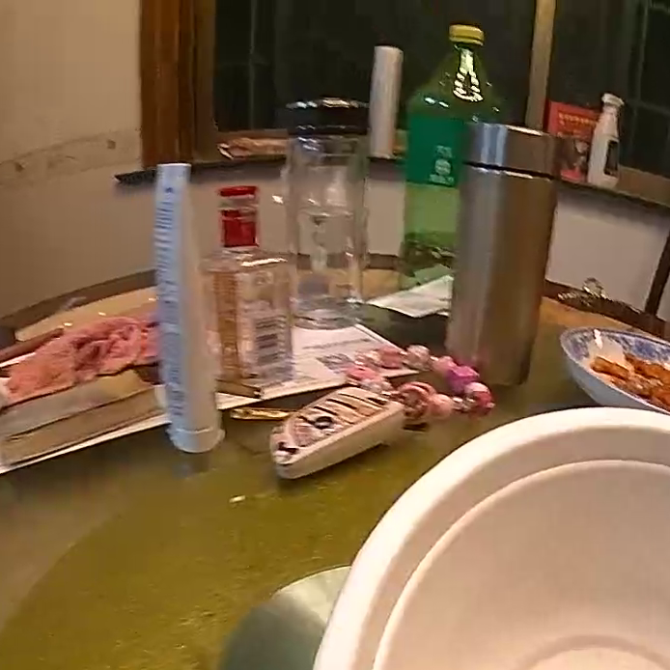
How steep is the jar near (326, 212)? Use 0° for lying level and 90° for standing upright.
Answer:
84 degrees
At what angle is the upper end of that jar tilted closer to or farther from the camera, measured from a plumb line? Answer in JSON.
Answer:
{"direction": "farther", "degrees": 5}
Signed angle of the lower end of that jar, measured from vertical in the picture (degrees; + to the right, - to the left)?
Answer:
2
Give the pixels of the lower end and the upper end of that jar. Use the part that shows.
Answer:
(330, 327) and (322, 98)
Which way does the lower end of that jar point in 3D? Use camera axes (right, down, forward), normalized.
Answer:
x=0.04, y=0.96, z=0.27
